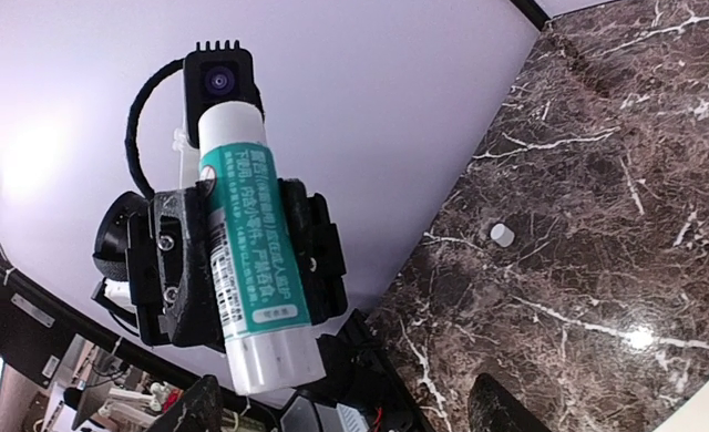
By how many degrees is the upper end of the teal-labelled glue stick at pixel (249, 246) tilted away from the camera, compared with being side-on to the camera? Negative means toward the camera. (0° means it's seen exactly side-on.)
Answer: 19
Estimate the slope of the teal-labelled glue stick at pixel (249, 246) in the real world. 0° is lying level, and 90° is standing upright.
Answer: 34 degrees
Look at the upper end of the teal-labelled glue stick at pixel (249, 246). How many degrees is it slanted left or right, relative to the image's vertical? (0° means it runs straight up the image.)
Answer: left by 10 degrees
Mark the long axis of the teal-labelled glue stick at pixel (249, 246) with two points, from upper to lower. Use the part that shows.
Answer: (228, 101) and (280, 389)
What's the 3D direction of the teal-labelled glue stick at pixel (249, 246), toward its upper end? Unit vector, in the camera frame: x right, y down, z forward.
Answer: (-0.25, -0.92, 0.30)
